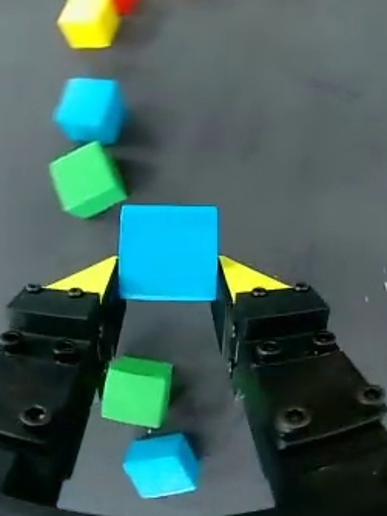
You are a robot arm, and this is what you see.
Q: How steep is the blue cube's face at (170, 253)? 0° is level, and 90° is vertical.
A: 7°.
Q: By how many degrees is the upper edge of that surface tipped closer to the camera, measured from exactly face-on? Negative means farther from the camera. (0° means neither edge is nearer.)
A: -7
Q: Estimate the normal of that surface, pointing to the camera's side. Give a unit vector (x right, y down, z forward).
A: x=0.05, y=-0.11, z=-0.99
